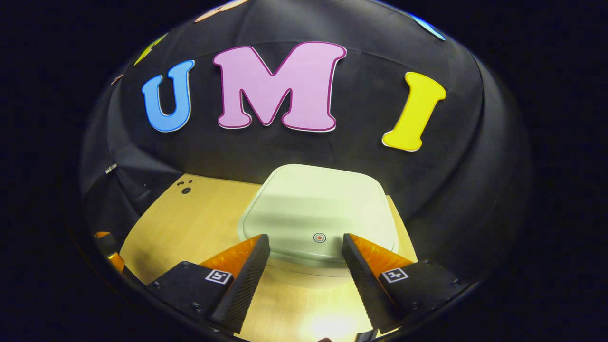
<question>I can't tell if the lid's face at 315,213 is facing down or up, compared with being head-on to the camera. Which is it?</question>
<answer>Up.</answer>
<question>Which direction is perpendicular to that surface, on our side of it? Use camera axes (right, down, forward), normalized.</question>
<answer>[0.04, -0.83, -0.56]</answer>
